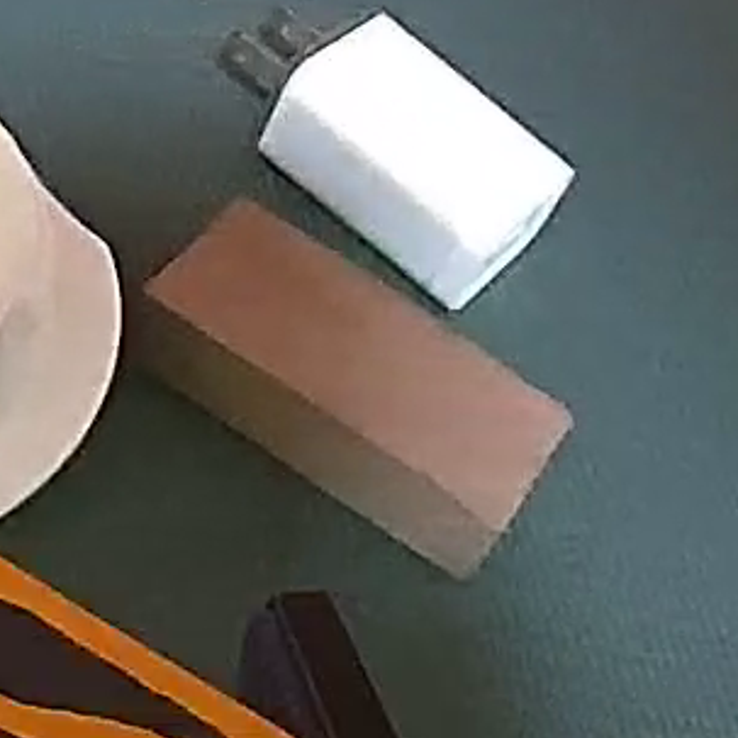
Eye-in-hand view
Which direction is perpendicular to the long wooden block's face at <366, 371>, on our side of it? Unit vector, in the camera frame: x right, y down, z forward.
x=0.33, y=-0.60, z=-0.73
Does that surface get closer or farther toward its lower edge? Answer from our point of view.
Closer.
